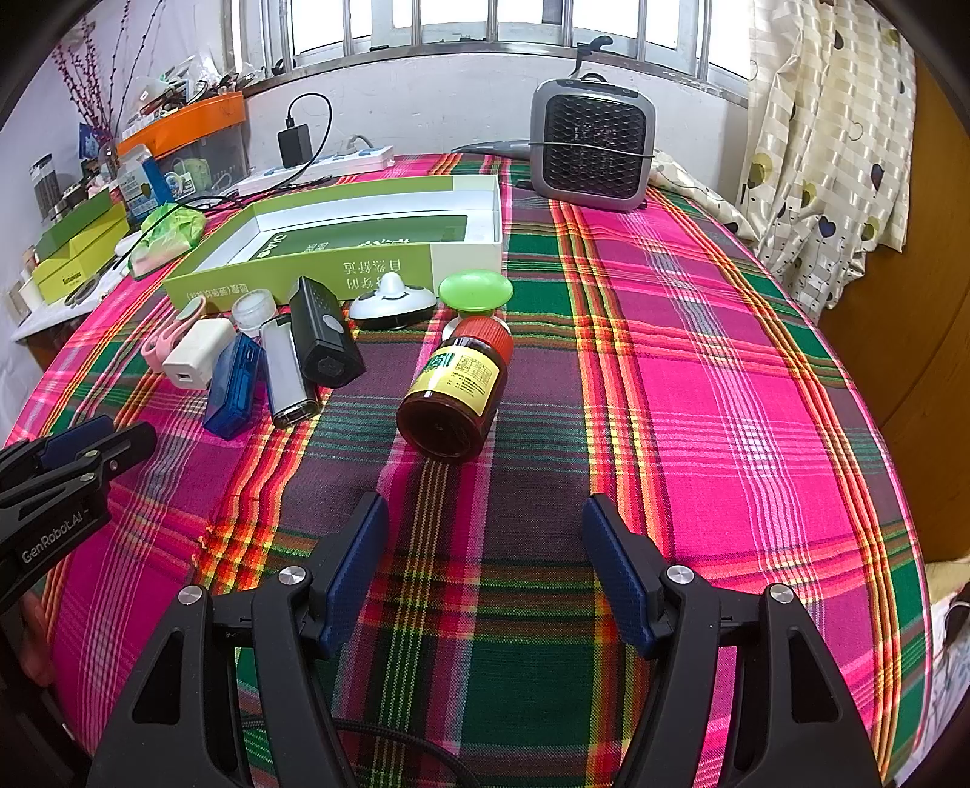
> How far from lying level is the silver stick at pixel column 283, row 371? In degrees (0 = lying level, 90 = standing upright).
1 degree
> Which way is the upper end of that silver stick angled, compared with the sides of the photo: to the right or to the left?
To the left
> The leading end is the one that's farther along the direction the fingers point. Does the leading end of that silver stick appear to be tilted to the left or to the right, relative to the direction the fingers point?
To the left
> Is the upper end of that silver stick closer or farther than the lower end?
Farther
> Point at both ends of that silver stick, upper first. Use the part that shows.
column 272, row 318 and column 297, row 424
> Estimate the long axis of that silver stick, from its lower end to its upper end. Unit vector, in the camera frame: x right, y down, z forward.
(-0.52, -0.64, 0.56)
